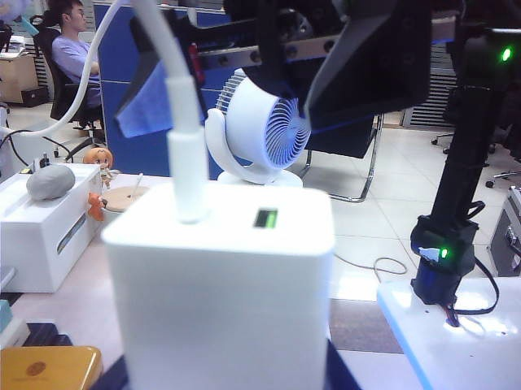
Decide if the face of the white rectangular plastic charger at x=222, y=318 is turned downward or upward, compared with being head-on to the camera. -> Down
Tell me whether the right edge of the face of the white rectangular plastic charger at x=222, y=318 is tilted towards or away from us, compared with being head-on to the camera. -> Towards
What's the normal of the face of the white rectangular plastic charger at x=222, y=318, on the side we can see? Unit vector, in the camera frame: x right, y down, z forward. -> x=-0.09, y=0.40, z=-0.91
